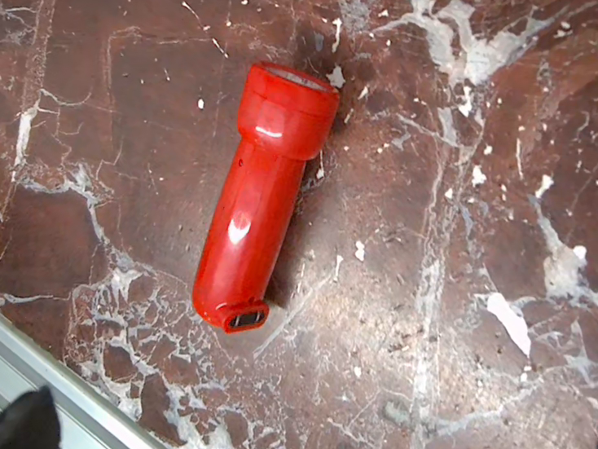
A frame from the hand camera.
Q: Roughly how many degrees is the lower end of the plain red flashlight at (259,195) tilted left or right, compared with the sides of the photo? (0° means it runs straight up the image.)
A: 17° left
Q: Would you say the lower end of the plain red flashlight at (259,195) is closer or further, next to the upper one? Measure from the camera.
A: further
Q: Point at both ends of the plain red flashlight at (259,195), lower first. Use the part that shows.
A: (218,329) and (297,71)
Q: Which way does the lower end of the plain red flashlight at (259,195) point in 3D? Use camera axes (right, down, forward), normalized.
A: (-0.30, 0.87, 0.39)
